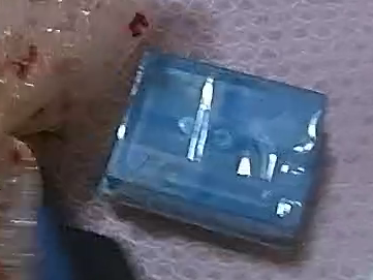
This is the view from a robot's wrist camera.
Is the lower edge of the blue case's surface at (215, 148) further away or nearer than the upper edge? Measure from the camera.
Nearer
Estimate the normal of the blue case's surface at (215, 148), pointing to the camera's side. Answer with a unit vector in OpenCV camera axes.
x=-0.01, y=-0.23, z=-0.97
